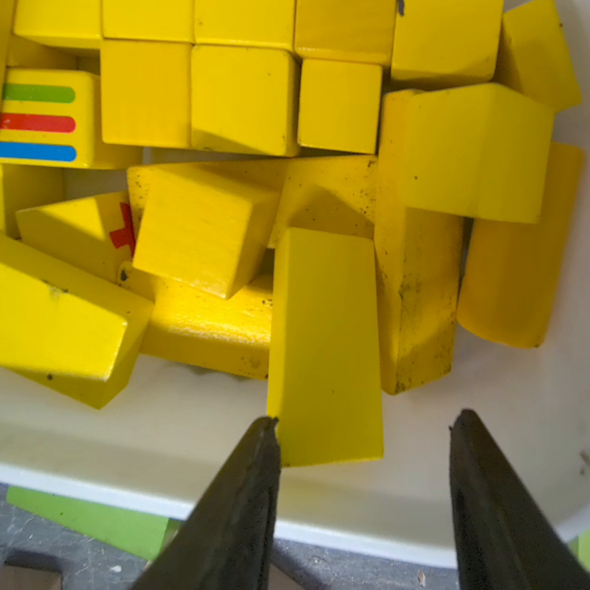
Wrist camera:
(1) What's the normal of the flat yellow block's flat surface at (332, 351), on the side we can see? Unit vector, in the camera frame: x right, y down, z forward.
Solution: (0.30, -0.17, -0.94)
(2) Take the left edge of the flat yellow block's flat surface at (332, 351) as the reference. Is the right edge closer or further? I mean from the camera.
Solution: further
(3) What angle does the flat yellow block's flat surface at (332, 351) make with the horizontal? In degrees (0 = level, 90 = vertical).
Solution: 40°
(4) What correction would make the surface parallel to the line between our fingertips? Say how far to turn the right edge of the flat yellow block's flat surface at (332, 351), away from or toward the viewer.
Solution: turn it toward the viewer by 26°
